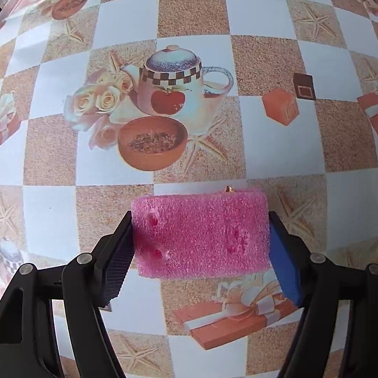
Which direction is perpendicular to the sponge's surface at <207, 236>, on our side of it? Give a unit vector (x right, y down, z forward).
[-0.04, 0.01, -1.00]

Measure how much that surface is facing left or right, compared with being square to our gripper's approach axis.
0°

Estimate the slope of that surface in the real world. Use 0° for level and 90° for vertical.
2°

